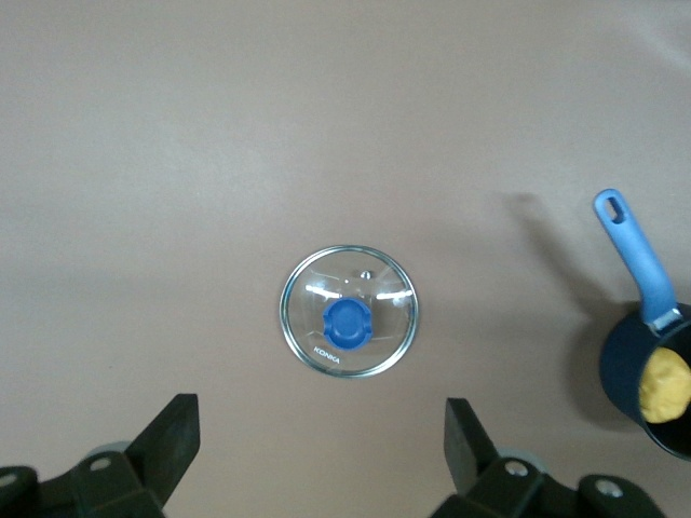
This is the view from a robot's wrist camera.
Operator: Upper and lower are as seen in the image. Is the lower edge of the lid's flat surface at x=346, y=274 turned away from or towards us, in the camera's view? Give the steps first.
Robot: Normal (right, down, forward): x=-0.03, y=0.12, z=-0.99
Result: away
